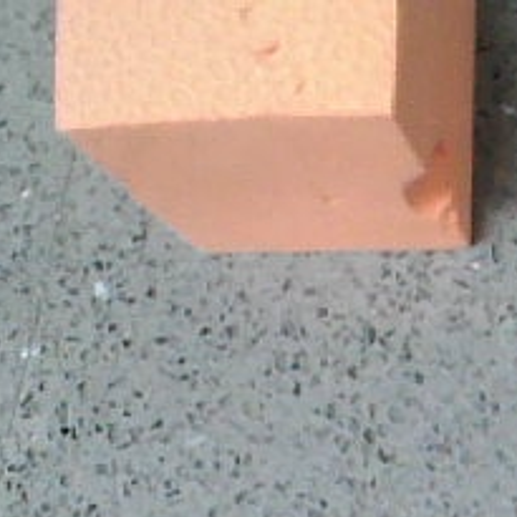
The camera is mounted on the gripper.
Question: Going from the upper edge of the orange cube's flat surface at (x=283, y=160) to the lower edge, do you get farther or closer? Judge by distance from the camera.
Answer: farther

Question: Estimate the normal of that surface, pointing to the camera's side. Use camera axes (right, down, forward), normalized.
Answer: [-0.06, 0.94, -0.33]

